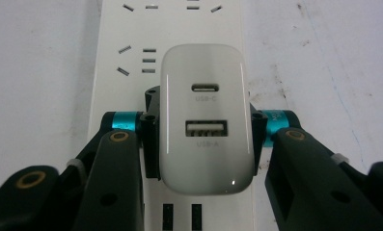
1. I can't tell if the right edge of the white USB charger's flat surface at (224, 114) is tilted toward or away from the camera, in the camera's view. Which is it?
Away from the camera.
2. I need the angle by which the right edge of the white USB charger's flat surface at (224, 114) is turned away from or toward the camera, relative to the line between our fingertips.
Away from the camera by 1°.
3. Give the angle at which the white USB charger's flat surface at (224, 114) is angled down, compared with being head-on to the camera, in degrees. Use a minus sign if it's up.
-13
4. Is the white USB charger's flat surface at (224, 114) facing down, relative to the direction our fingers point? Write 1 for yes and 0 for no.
0
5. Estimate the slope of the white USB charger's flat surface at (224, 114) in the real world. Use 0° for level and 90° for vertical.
1°.
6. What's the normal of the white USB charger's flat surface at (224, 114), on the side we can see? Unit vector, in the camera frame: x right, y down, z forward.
[0.09, -0.22, -0.97]
